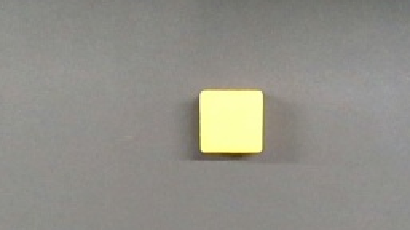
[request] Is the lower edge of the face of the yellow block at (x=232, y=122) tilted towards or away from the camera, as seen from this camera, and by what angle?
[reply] 2 degrees towards.
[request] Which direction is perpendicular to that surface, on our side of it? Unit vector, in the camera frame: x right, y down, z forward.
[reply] (-0.02, -0.05, -1.00)
